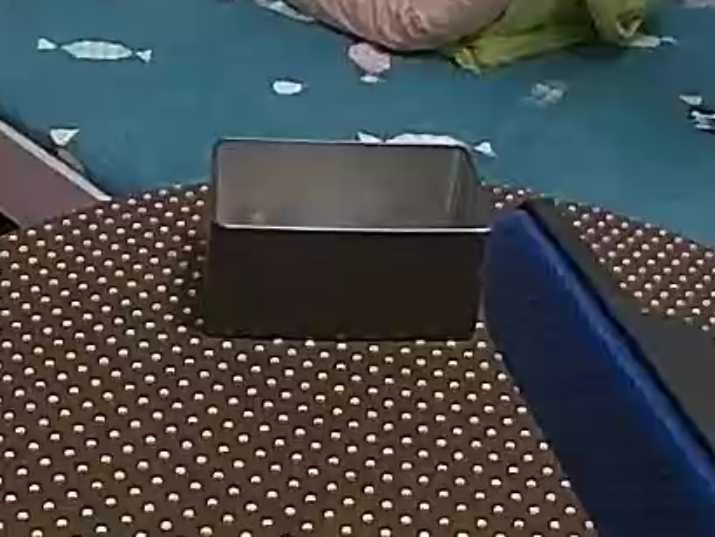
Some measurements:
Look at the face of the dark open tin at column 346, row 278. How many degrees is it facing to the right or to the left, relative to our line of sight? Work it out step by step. Normal (right, down, forward): [0.11, 0.57, -0.82]
Result: Right by 7 degrees
